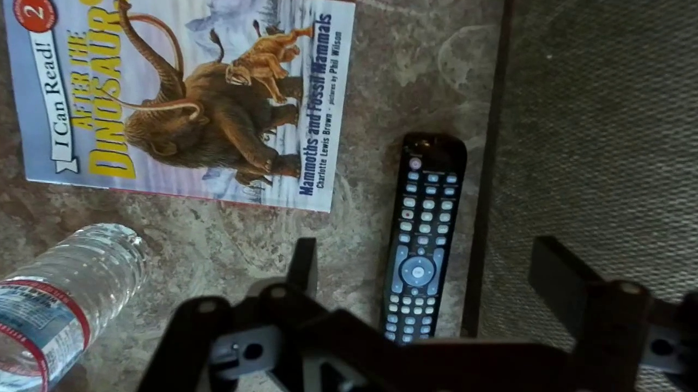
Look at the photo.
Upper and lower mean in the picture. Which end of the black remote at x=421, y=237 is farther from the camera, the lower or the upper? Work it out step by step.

Ends: upper x=437, y=133; lower x=404, y=344
Axis, lower to upper (right, down, forward): x=0.08, y=-0.95, z=-0.32
Result: the lower end

